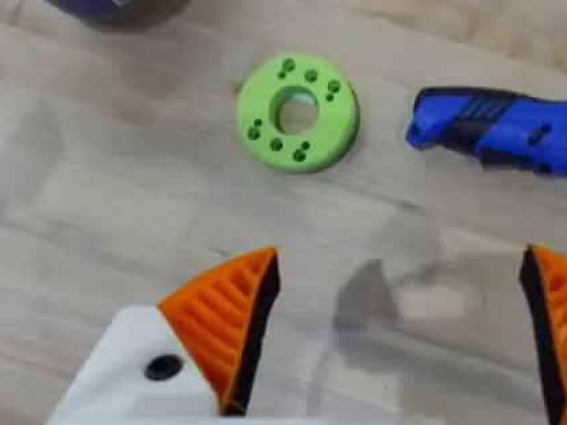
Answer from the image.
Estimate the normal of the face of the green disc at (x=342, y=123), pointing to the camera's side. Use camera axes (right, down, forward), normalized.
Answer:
[-0.27, -0.11, -0.96]
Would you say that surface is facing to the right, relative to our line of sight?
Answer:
No.
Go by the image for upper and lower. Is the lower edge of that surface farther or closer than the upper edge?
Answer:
Closer.
